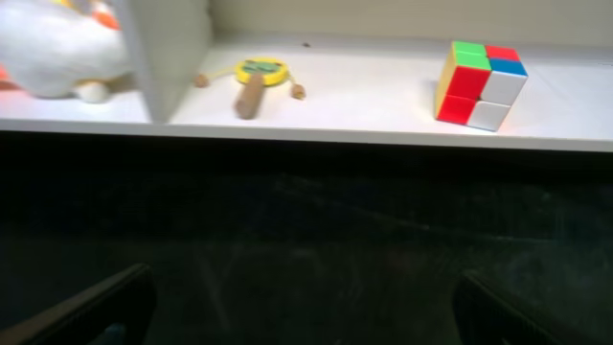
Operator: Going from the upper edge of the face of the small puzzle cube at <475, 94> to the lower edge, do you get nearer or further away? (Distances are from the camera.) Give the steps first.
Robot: Normal (right, down, forward): x=-0.26, y=0.68, z=-0.69
Result: further away
